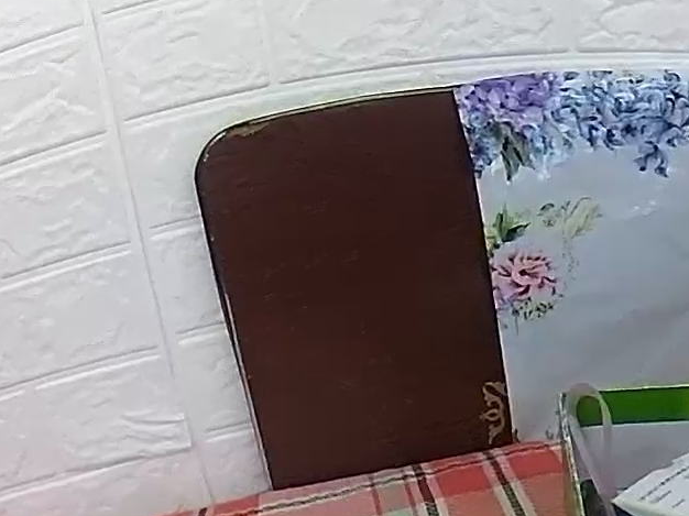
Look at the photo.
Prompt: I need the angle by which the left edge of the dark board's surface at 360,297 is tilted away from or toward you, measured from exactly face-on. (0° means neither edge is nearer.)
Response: toward me by 3 degrees

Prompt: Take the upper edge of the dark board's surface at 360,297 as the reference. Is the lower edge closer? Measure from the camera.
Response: no

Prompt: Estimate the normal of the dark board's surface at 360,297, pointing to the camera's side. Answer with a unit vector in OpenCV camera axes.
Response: x=0.03, y=0.17, z=-0.98

